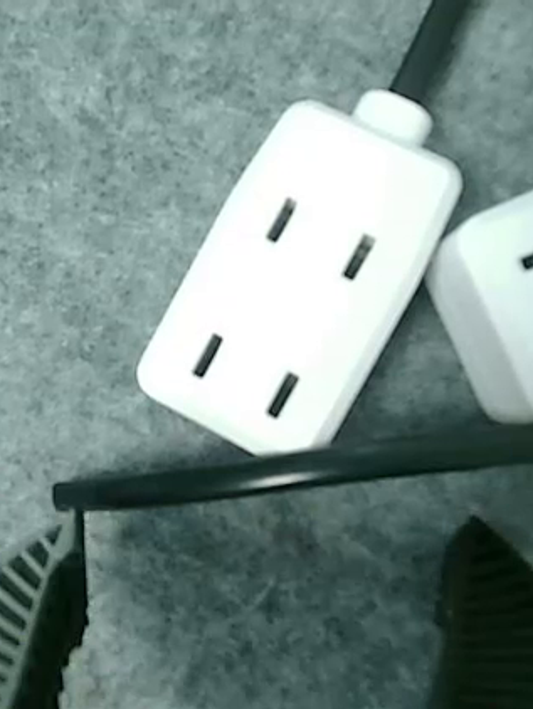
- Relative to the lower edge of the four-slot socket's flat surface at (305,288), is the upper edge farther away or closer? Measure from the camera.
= farther away
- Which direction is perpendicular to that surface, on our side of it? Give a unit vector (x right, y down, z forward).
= x=-0.02, y=-0.10, z=-0.99
